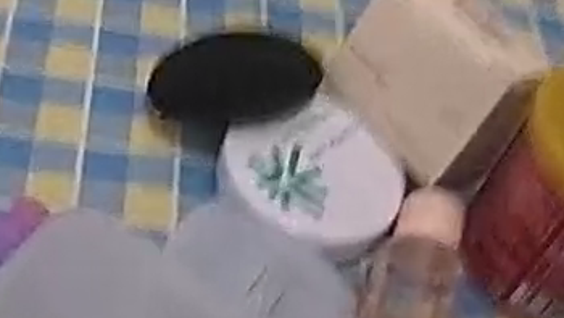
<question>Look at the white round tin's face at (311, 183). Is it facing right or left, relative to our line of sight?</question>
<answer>right</answer>
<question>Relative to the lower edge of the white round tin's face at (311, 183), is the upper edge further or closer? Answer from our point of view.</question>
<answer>further</answer>
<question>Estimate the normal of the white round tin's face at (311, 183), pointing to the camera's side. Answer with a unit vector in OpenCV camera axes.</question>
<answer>(0.27, -0.59, -0.76)</answer>
